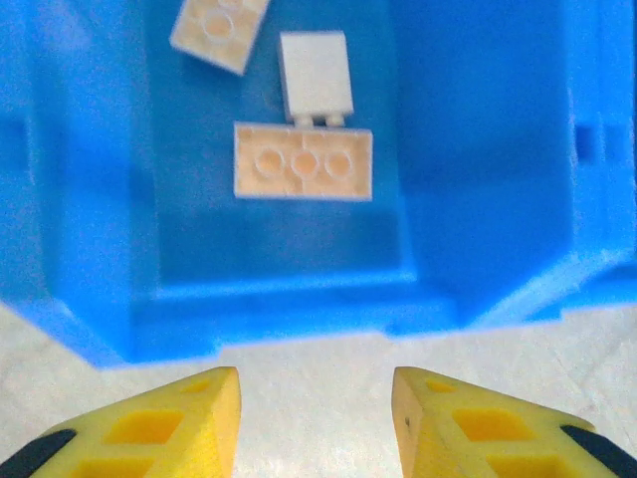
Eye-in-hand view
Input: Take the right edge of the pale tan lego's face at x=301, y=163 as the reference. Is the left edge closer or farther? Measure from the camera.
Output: closer
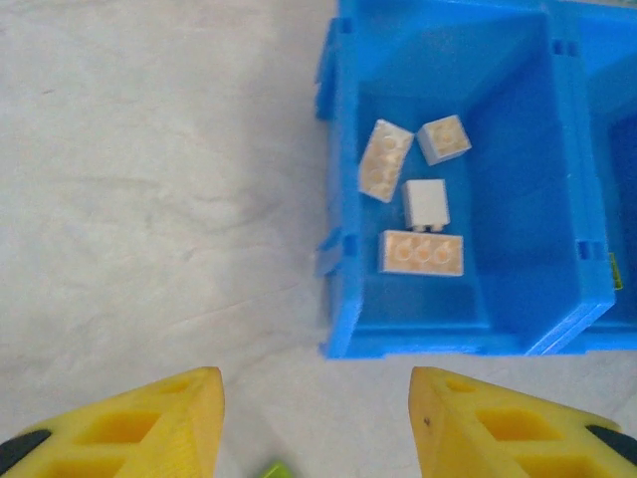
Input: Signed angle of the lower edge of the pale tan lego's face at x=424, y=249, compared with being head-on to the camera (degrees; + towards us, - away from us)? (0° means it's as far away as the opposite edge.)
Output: 7
